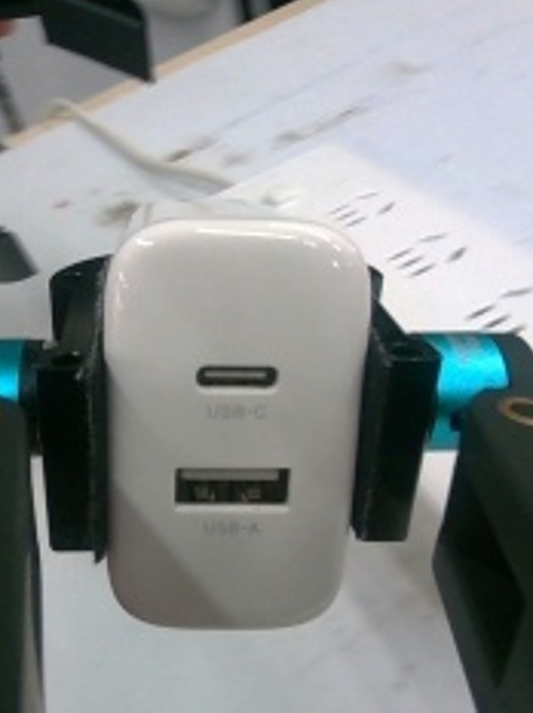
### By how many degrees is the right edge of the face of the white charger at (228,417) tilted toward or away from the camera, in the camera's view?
Away by 4°.

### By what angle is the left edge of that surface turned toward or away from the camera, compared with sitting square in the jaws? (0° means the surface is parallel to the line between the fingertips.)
Away by 2°.

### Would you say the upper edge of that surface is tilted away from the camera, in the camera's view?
No.

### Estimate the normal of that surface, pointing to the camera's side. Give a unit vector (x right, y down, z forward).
x=0.12, y=0.23, z=-0.97

